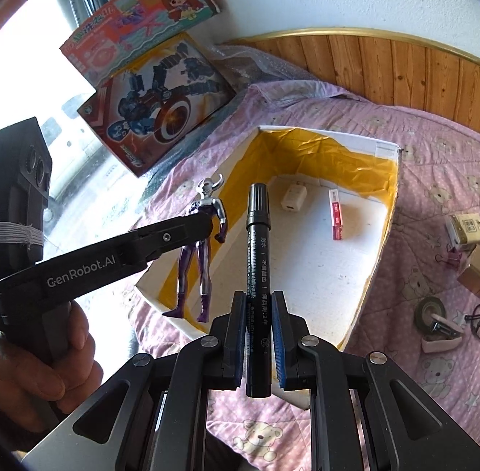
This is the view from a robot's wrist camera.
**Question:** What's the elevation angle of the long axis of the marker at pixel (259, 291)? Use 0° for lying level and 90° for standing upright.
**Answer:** 5 deg

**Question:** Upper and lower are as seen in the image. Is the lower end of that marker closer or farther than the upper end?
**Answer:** closer

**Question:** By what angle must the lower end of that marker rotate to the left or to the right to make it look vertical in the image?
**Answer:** 0 deg

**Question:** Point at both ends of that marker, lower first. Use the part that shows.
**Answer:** (258, 398) and (259, 183)

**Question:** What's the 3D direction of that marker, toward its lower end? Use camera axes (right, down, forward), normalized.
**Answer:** x=-0.04, y=0.88, z=-0.47

